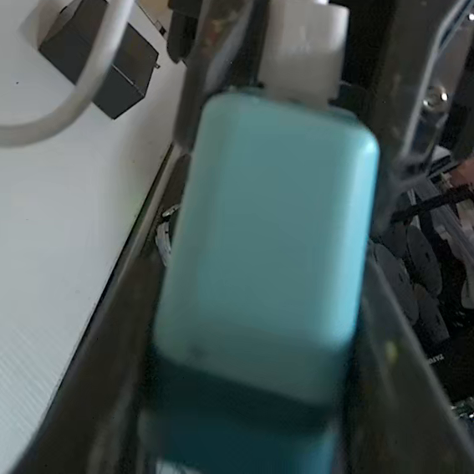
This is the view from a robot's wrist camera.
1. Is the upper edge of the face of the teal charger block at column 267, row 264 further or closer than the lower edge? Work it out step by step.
Normal (right, down, forward): x=-0.06, y=0.15, z=-0.99
Result: closer
